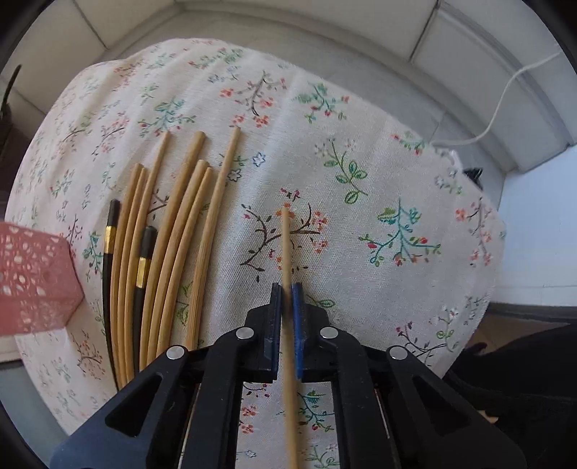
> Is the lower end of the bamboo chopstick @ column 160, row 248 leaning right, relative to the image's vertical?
no
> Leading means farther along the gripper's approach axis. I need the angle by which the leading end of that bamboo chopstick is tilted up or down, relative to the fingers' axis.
up by 66 degrees
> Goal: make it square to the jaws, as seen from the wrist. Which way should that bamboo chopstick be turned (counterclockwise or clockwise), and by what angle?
turn it counterclockwise by 15 degrees
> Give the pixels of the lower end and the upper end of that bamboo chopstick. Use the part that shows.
column 142, row 370 and column 203, row 132
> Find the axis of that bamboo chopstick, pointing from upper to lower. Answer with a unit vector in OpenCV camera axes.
(-0.25, 0.96, -0.16)
